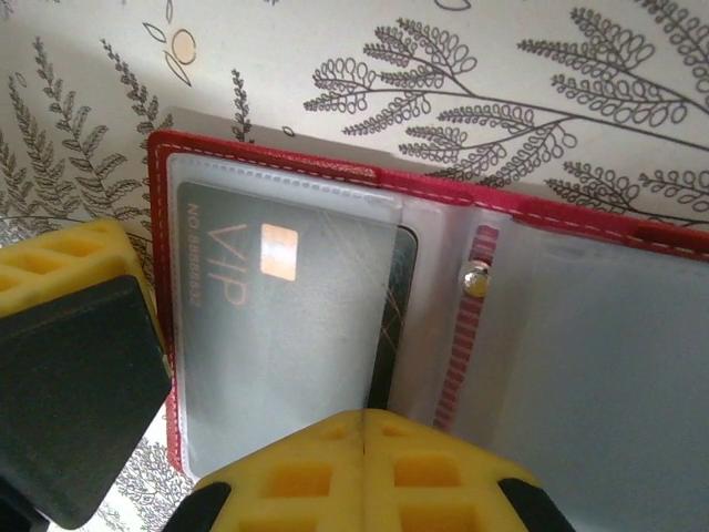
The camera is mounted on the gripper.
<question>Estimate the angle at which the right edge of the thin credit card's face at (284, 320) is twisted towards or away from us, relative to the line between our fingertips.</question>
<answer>24 degrees towards</answer>
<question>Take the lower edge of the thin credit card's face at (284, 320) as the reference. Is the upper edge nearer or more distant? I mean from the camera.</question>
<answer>nearer</answer>
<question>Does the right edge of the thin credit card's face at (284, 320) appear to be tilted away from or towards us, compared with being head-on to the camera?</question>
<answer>towards</answer>
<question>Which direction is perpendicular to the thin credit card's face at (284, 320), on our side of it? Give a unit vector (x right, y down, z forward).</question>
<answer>(-0.41, 0.30, -0.86)</answer>
